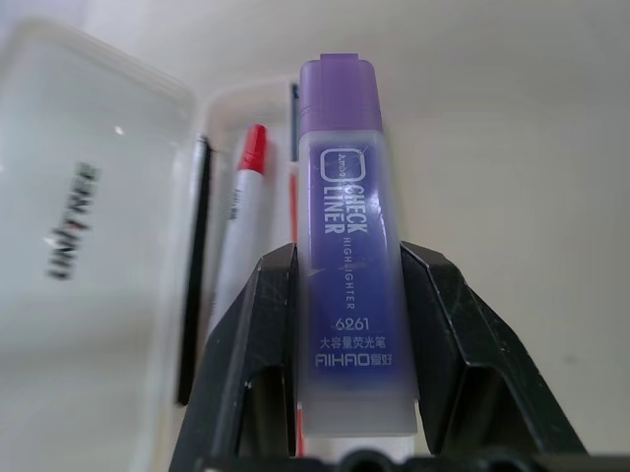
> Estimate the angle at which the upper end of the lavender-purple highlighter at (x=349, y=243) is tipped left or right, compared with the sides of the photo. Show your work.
Ends: upper (x=338, y=53); lower (x=360, y=437)
Result: 3 deg left.
